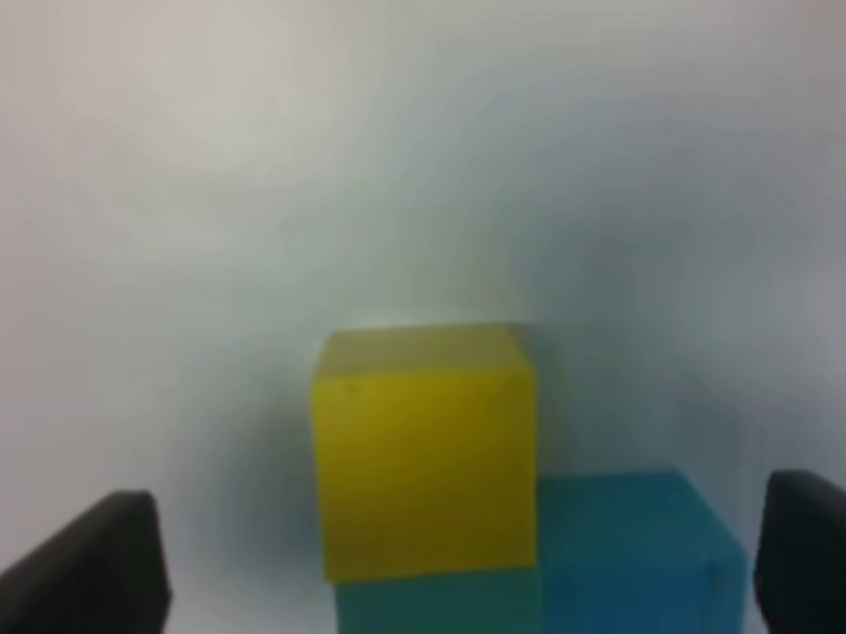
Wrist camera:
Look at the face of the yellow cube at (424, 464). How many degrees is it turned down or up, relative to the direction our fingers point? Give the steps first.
Normal (right, down, forward): (0.06, 0.23, -0.97)
Fingers: (-0.03, -0.38, 0.92)
Result: Up by 9 deg

